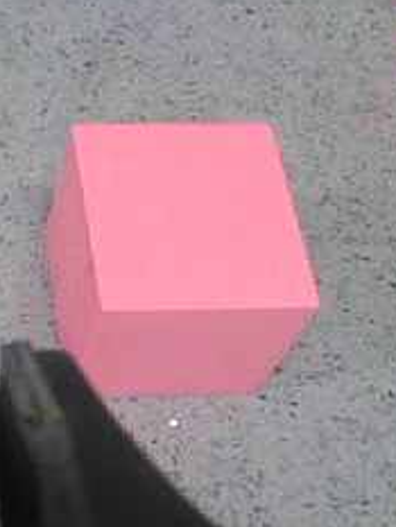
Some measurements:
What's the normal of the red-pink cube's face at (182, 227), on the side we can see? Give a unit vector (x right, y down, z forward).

[0.24, -0.47, -0.85]

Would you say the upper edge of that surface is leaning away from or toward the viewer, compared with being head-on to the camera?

away

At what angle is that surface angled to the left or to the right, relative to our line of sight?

15° right

